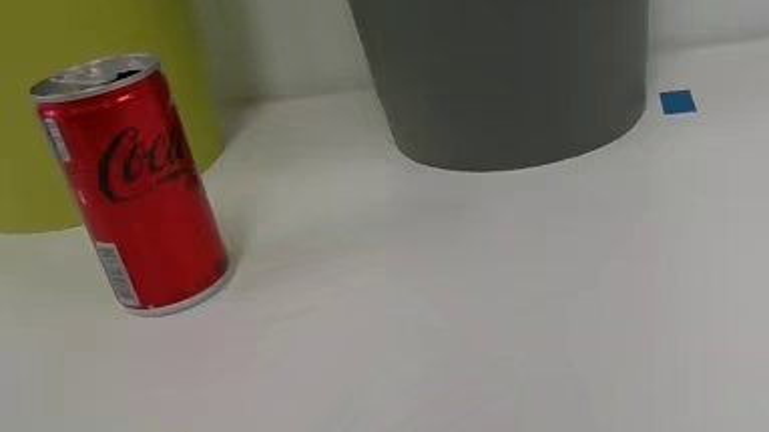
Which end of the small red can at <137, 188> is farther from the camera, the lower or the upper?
Lower
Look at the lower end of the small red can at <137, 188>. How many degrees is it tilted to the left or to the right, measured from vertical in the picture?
Right by 20°
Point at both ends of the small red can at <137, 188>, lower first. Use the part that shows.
<182, 307> and <90, 62>
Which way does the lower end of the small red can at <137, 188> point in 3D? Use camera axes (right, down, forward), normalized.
(0.19, 0.88, 0.44)
